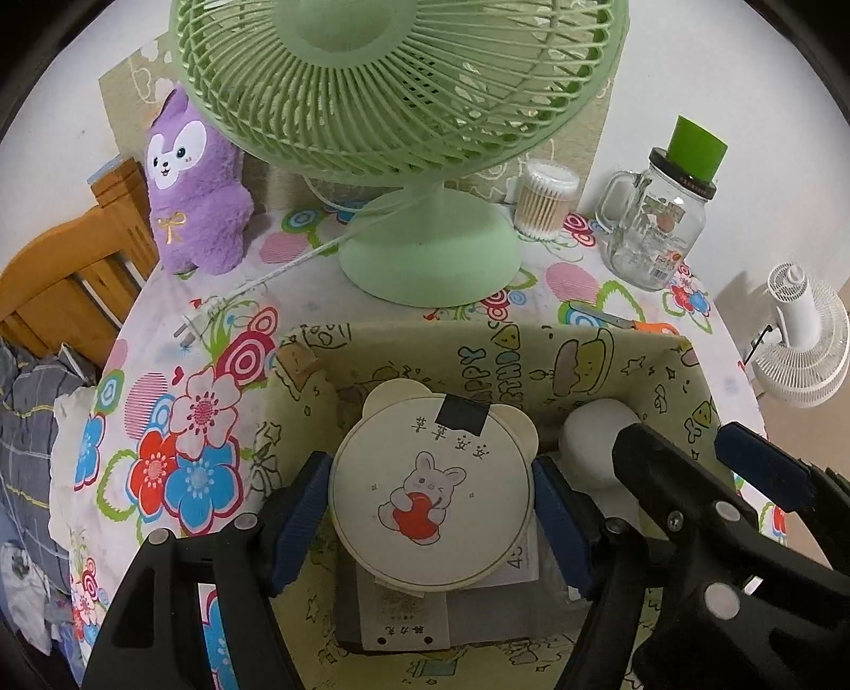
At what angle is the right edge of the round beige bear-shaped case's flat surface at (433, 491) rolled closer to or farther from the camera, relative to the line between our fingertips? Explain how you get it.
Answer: Normal (right, down, forward): [-0.01, -0.56, -0.83]
Line between the fingertips: [1.00, 0.01, 0.00]
Result: 1° closer
